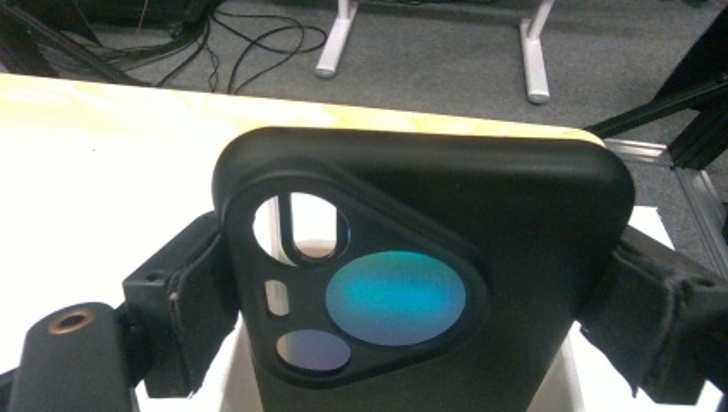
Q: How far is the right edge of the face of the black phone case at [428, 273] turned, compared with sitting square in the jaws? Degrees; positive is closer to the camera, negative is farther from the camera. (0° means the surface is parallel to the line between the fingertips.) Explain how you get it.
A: Normal (right, down, forward): (-0.04, 0.46, -0.89)
Line between the fingertips: (1.00, 0.01, 0.01)
Result: 3
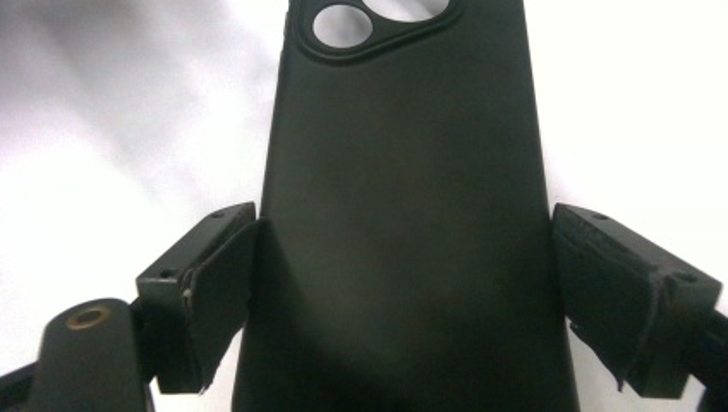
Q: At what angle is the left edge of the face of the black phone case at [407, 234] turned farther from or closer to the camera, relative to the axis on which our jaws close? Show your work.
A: Normal (right, down, forward): (-0.05, -0.30, -0.95)
Line between the fingertips: (1.00, 0.01, 0.01)
Result: 3° farther.
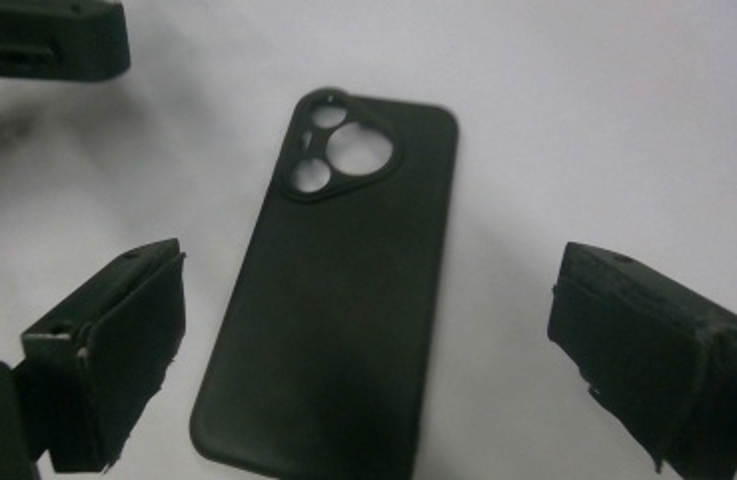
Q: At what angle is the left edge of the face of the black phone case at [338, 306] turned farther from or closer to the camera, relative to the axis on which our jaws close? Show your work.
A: Normal (right, down, forward): (0.00, -0.43, -0.90)
Line between the fingertips: (0.99, 0.01, 0.11)
Result: 6° farther.
